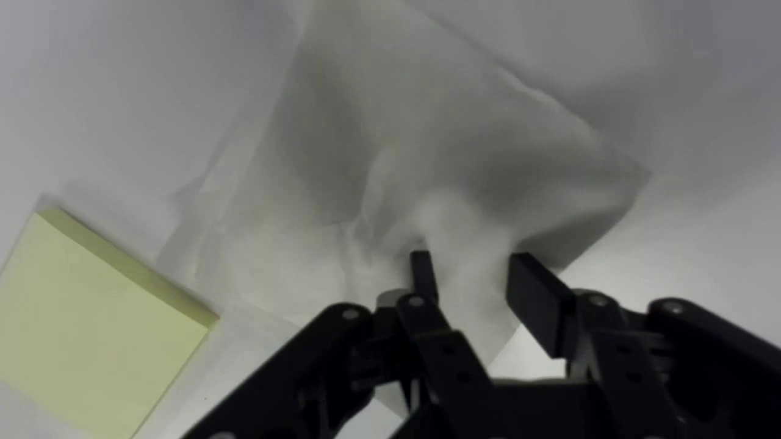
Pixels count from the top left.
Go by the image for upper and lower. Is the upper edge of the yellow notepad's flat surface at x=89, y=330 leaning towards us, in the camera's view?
Yes.
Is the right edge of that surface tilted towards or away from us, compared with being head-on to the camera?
Towards.
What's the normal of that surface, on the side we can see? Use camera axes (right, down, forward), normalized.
[-0.07, 0.28, -0.96]
